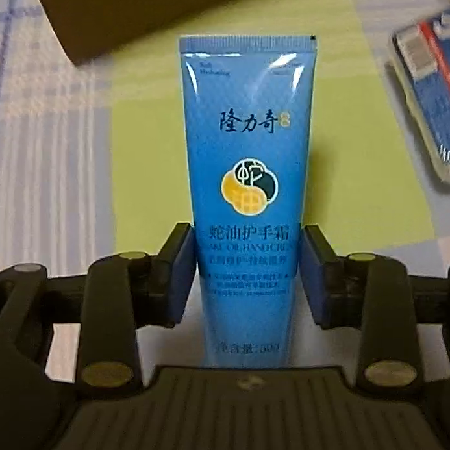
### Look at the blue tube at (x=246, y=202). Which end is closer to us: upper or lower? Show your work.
Ends: lower (x=250, y=368); upper (x=242, y=34)
Axis, upper to lower (right, down, forward): (0.04, 0.90, 0.44)
Result: upper

